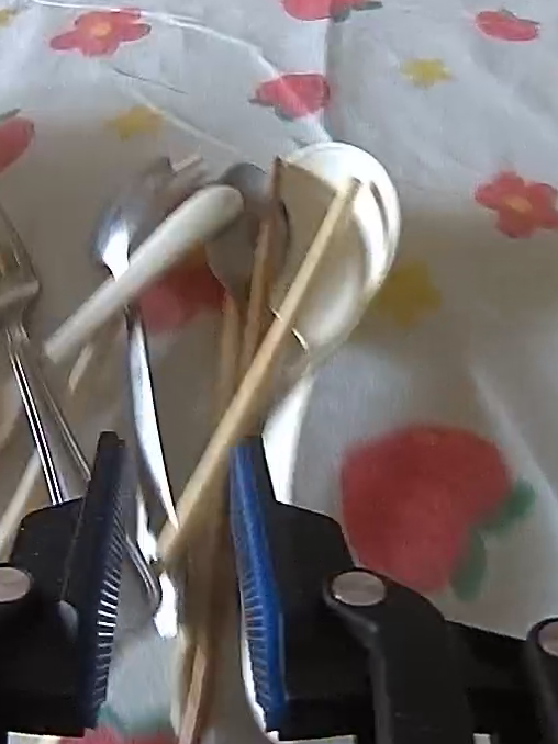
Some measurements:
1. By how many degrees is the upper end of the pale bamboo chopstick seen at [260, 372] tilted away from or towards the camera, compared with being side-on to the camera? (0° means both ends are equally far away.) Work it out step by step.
Ends: upper [351, 176]; lower [161, 563]
Axis, lower to upper (right, down, forward): (0.40, -0.85, 0.34)
Result: Away from the camera by 21°.
